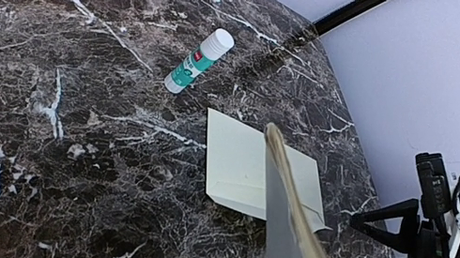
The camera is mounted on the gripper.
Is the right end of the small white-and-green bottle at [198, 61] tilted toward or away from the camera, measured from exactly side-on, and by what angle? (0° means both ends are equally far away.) toward the camera by 35 degrees
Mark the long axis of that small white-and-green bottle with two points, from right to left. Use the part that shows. [230, 34] and [168, 89]
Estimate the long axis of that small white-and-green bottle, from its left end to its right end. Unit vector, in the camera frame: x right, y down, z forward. x=0.66, y=-0.43, z=-0.61
